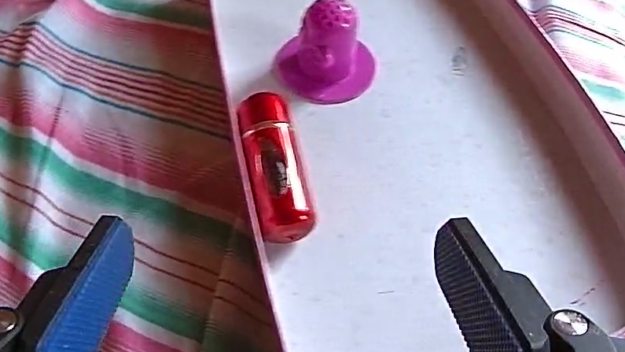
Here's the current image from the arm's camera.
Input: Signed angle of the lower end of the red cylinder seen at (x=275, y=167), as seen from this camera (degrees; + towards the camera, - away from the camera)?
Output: 30
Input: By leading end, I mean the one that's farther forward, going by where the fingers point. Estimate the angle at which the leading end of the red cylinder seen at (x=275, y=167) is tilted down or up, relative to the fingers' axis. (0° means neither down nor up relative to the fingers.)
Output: Up by 36°.
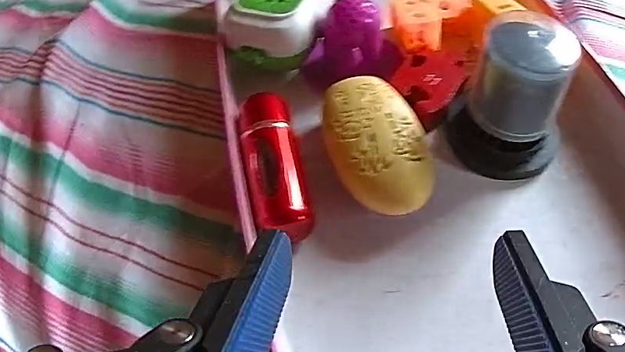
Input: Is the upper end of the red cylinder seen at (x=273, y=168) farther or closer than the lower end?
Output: Farther.
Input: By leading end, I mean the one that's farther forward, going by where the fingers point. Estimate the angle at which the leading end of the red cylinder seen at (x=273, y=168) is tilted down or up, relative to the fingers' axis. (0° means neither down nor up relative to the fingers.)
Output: Up by 38°.
